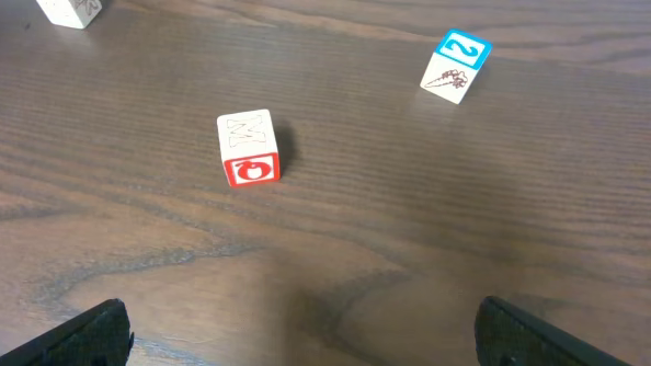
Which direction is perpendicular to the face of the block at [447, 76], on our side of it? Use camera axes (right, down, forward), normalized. (-0.52, 0.69, -0.50)
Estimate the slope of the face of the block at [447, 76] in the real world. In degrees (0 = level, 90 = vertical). 87 deg.
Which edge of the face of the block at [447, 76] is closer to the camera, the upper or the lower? The upper edge.
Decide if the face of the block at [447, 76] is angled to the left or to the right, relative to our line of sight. To the left.
